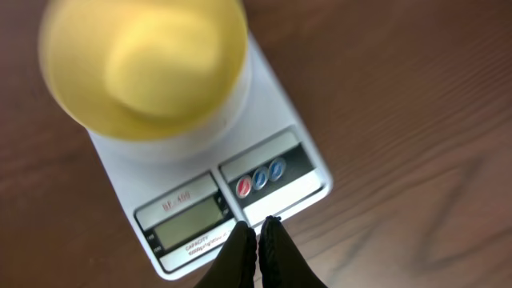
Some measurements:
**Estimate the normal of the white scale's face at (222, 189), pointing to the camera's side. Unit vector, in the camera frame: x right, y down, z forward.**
(0.04, -0.06, -1.00)

